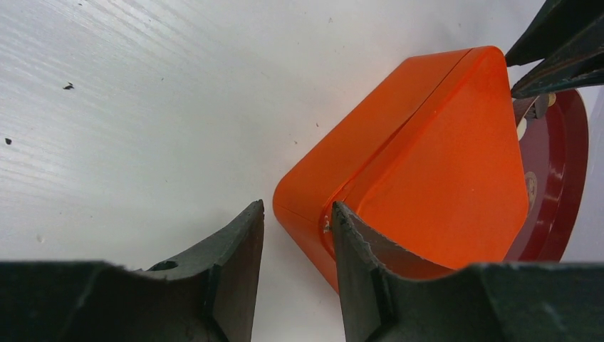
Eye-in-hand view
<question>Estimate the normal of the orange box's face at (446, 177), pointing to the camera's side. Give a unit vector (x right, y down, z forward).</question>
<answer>x=0.55, y=0.17, z=-0.82</answer>
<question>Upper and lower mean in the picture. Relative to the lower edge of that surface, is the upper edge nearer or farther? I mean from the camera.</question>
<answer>nearer</answer>
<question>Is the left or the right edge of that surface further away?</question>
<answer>the right edge</answer>
